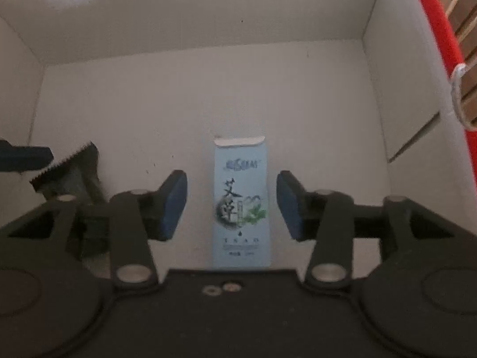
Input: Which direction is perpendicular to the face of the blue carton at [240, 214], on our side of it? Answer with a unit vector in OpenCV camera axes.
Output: x=-0.05, y=-0.32, z=-0.95
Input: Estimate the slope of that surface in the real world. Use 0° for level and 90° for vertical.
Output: 5 degrees.
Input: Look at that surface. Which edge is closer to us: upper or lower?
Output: The lower edge.
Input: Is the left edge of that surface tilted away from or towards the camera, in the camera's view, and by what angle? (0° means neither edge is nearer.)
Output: Away from the camera by 2 degrees.
